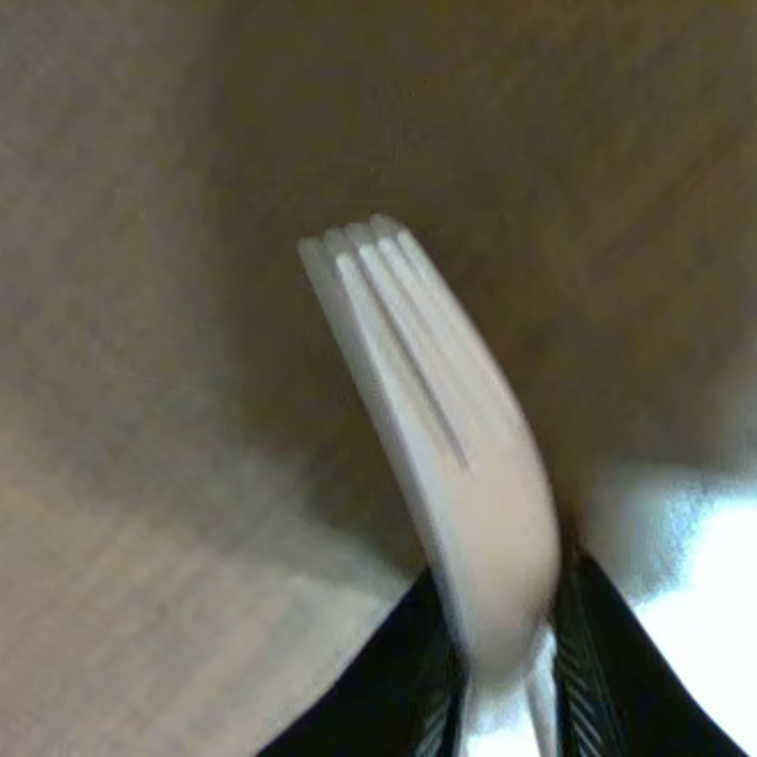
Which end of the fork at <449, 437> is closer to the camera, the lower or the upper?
Upper
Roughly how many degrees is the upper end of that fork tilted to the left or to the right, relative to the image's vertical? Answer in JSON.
{"direction": "left", "degrees": 21}
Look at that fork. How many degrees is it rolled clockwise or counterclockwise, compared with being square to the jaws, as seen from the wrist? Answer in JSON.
{"direction": "CCW", "degrees": 20}
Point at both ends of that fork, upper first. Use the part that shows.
<366, 217> and <538, 669>
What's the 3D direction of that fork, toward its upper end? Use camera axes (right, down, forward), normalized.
[-0.36, -0.92, -0.13]
